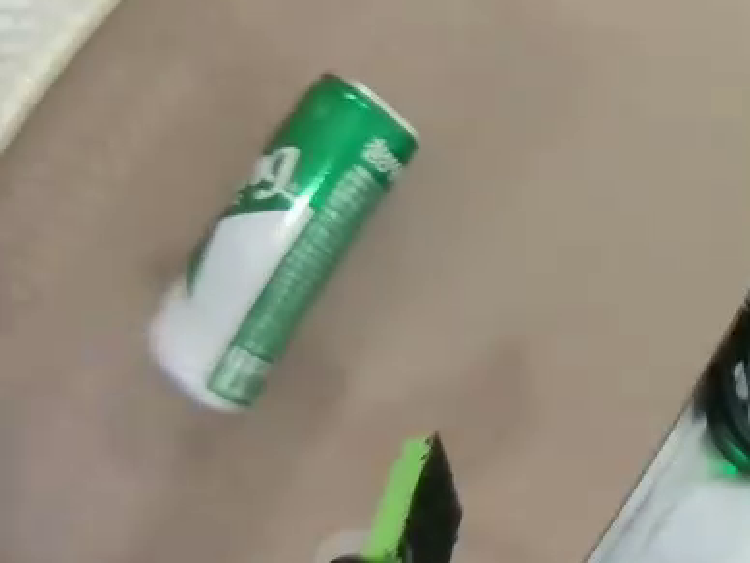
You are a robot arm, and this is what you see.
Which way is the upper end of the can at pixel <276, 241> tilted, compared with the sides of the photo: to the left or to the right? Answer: Right.
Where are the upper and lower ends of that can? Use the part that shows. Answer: <373, 94> and <189, 395>
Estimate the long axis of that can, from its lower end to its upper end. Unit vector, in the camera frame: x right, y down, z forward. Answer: [0.53, -0.85, 0.02]
